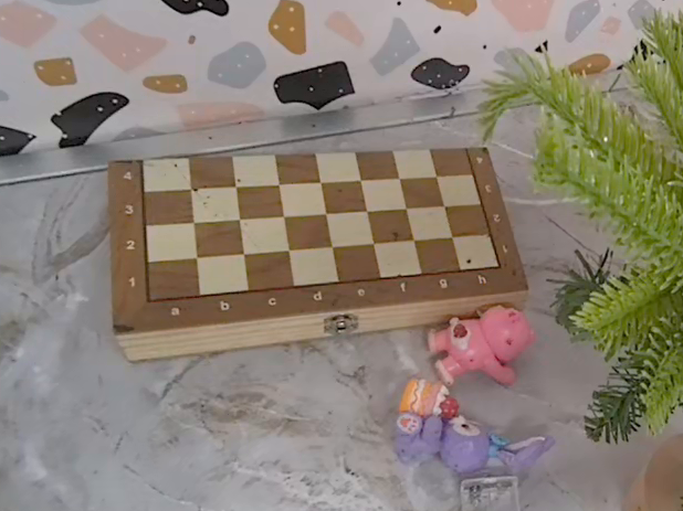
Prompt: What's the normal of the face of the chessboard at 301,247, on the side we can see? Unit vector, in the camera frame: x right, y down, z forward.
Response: [-0.02, -0.60, -0.80]

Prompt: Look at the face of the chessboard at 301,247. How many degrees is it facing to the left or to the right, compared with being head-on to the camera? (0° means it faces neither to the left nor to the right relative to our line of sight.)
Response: left by 4 degrees

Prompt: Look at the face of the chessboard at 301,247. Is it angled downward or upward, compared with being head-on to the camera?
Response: up

